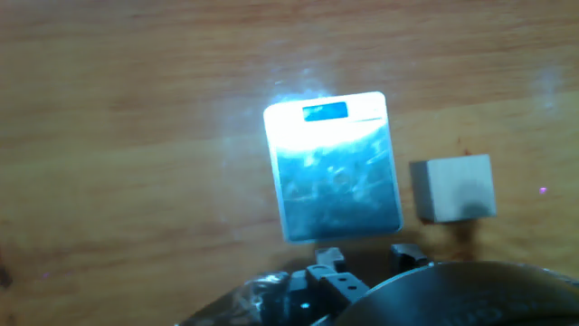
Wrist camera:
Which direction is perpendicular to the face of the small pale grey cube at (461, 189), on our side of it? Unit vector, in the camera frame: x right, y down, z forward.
x=-0.05, y=0.01, z=-1.00
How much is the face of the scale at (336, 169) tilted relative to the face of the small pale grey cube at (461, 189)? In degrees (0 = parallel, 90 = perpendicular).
2 degrees
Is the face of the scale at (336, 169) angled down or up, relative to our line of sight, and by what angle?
0 degrees
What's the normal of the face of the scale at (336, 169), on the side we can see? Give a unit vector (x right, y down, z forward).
x=-0.04, y=-0.02, z=-1.00
